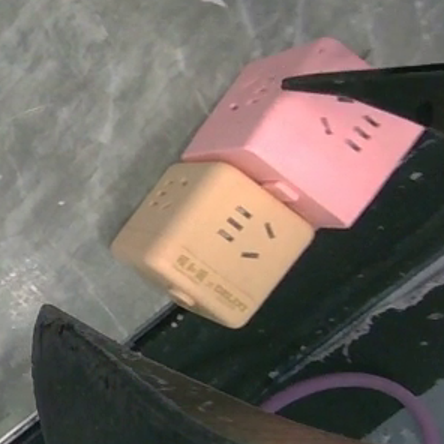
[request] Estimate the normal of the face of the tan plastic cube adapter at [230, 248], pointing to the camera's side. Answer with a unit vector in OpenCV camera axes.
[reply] x=0.47, y=0.07, z=-0.88
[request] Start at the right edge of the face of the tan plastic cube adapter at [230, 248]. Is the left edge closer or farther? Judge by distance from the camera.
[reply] closer
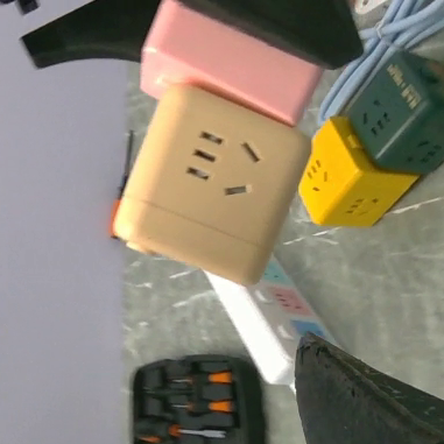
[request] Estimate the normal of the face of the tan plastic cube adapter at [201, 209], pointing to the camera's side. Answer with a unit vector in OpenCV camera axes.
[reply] x=0.21, y=0.02, z=-0.98
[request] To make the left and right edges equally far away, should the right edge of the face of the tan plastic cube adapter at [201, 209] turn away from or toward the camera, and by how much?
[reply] turn it toward the camera by 10°
